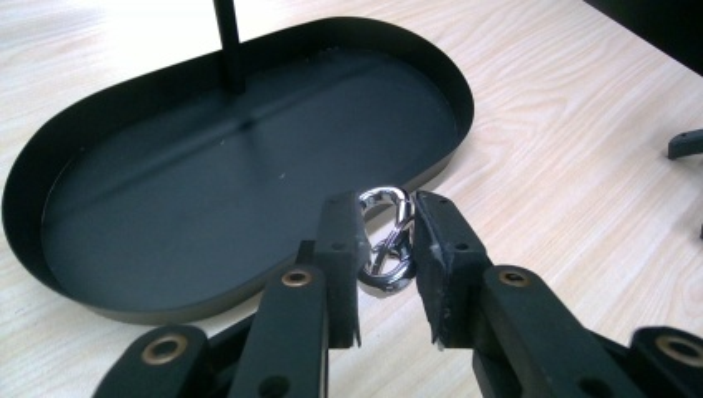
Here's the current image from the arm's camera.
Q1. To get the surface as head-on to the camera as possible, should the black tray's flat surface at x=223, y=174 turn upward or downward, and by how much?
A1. turn it down by 35°

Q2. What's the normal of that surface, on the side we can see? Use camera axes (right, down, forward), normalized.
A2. (0.16, -0.51, -0.84)

